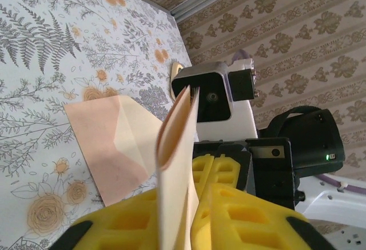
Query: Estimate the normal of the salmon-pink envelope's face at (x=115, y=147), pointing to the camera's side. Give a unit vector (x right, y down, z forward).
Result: [0.84, -0.29, -0.46]
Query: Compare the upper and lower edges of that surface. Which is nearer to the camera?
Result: The lower edge.
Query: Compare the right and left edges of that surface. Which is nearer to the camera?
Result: The left edge.
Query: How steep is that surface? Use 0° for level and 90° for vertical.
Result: 0°.
